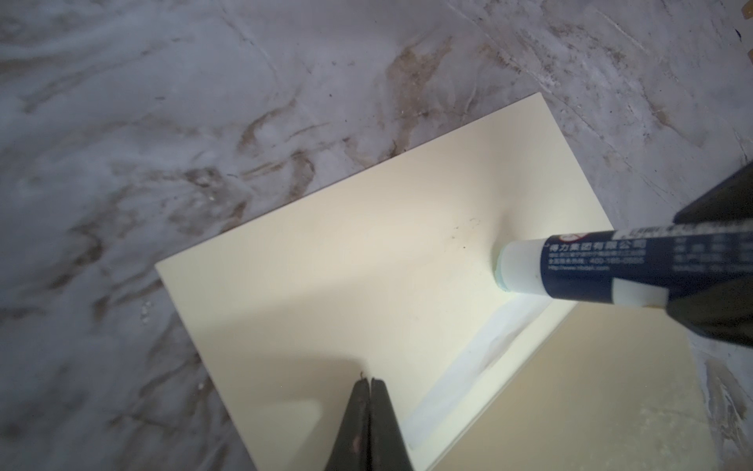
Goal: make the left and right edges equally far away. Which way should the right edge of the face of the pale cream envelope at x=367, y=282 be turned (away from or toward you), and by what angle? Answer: Turn it toward me by 18°.
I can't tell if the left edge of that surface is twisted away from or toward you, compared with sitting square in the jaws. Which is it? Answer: Toward.
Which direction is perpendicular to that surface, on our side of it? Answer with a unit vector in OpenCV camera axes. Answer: (0.34, -0.24, -0.91)
